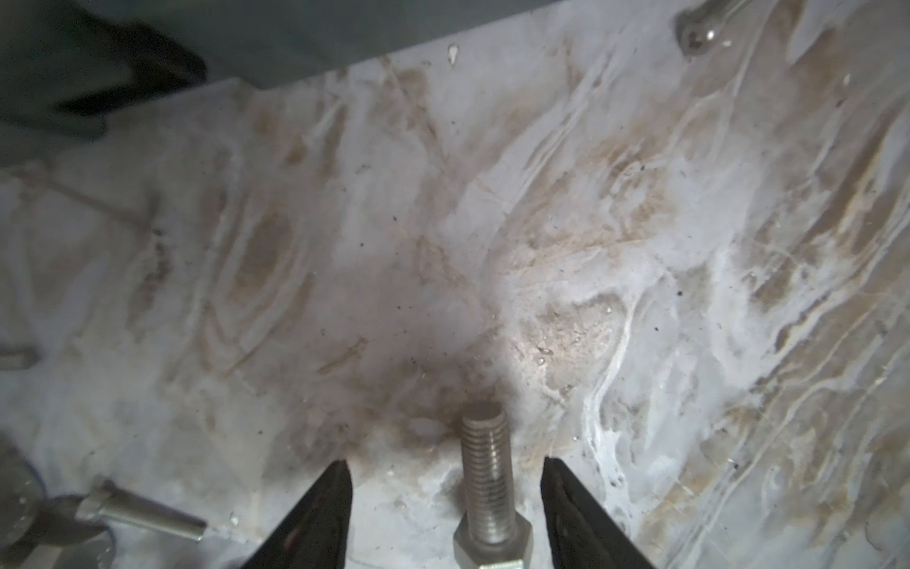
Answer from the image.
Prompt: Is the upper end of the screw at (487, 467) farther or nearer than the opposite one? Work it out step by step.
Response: Ends: upper (482, 402); lower (493, 544)
Axis, lower to upper (right, down, forward): [-0.09, -0.99, -0.11]
Result: nearer

